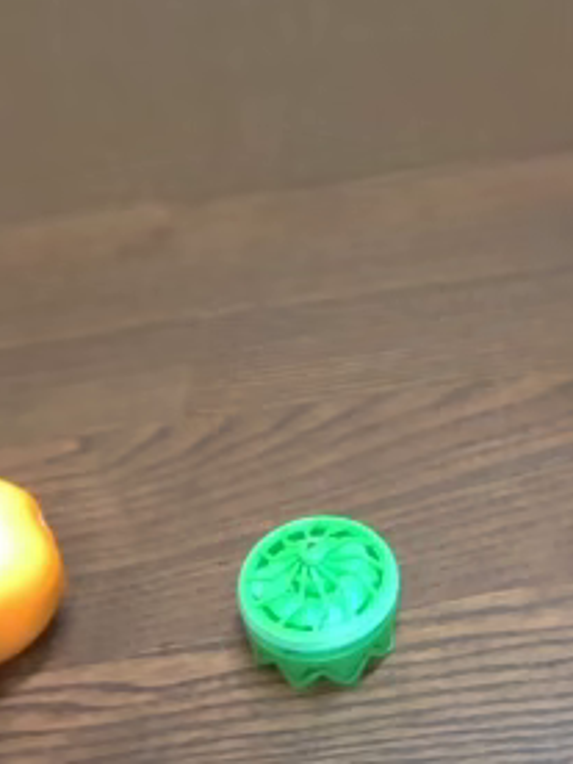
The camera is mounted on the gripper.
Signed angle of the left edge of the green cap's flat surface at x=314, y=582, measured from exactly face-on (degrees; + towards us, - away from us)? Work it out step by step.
Normal (right, down, forward): x=-0.11, y=-0.78, z=-0.61
Result: -7
